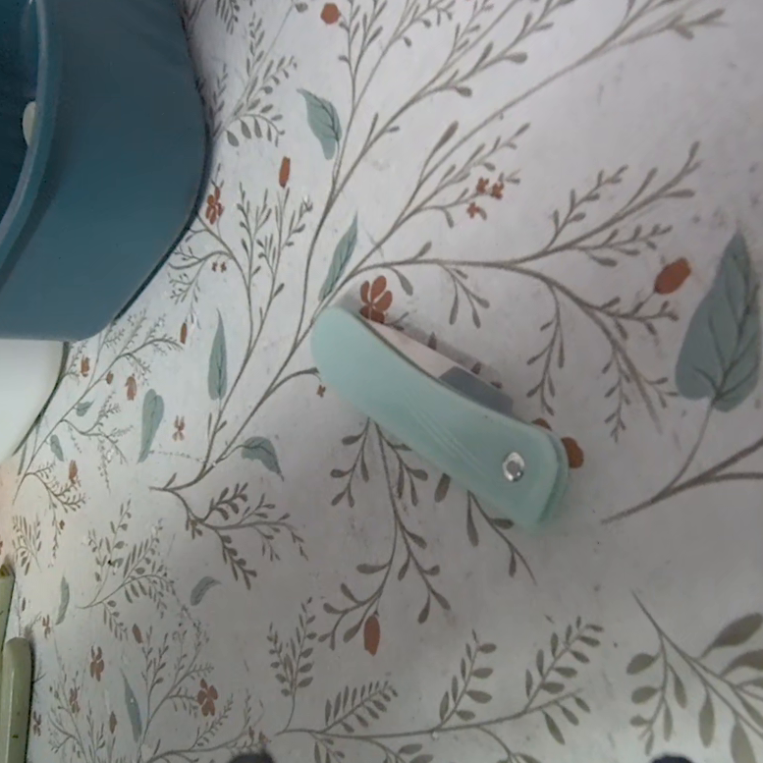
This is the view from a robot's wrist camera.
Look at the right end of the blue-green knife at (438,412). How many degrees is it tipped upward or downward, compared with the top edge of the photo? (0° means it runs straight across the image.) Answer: 35° down
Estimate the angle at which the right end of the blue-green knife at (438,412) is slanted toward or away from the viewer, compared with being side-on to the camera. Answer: 41° toward
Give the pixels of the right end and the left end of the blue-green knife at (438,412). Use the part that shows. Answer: (560,499) and (314,324)
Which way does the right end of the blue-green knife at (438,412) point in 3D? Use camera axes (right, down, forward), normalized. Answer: [0.60, 0.40, -0.69]
